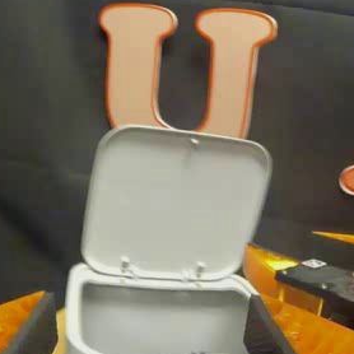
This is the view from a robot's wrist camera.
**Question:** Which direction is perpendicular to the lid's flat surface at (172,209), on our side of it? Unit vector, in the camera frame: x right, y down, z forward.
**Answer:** (0.21, 0.31, -0.93)

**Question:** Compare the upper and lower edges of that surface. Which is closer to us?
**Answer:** upper

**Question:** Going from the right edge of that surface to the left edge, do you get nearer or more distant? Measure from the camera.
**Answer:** nearer

